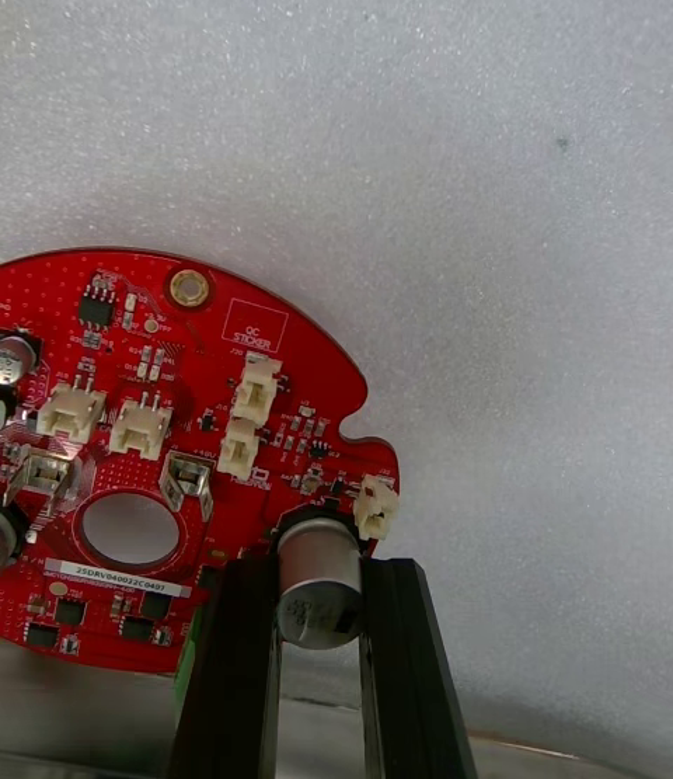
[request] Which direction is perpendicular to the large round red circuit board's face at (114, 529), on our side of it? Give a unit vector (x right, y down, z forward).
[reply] x=0.11, y=0.46, z=-0.88
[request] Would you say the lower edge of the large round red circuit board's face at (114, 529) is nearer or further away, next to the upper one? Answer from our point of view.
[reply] Further away
